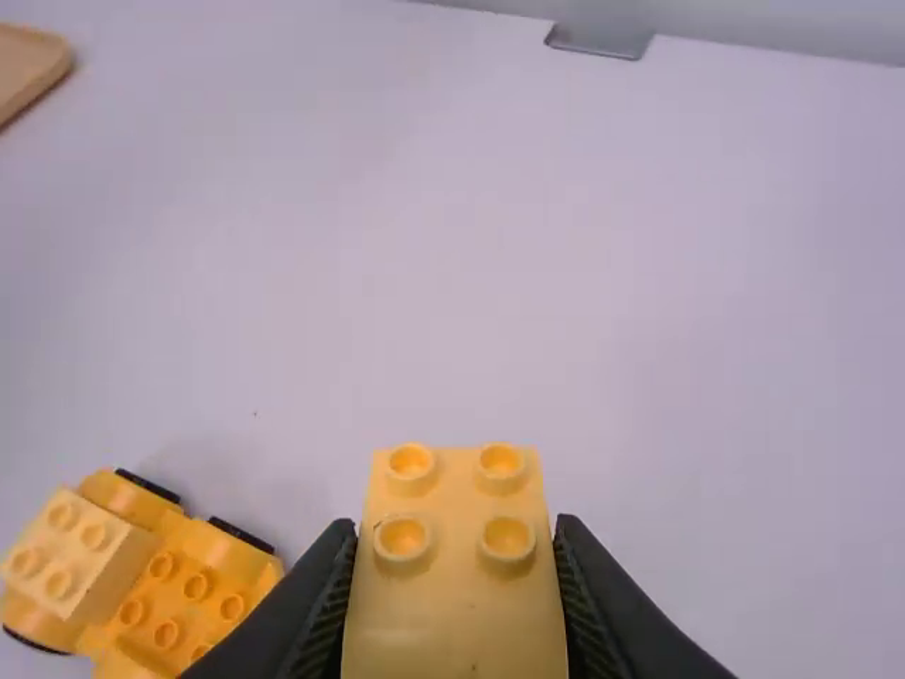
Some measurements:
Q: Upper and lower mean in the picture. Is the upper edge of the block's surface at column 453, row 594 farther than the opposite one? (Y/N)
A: Y
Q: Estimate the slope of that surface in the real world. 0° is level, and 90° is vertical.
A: 18 degrees
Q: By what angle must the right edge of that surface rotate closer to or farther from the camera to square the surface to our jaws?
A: turn it closer to the camera by 3 degrees
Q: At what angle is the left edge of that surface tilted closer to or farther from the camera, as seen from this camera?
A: closer to the camera by 2 degrees
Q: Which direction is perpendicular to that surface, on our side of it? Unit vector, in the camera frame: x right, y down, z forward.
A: [0.03, -0.74, -0.67]
